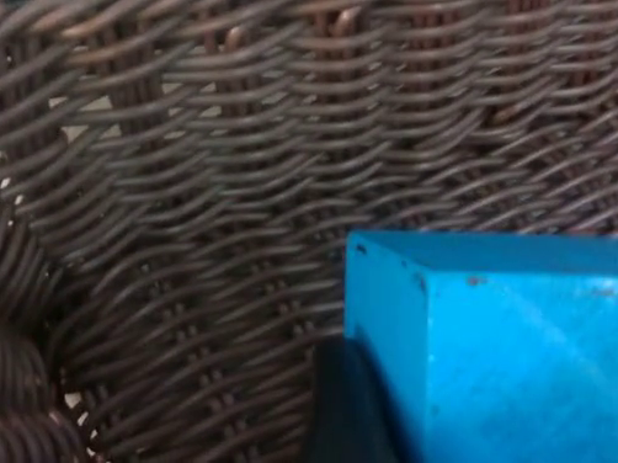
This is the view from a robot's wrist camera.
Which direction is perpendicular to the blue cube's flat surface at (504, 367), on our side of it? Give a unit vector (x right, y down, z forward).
x=0.05, y=0.05, z=-1.00
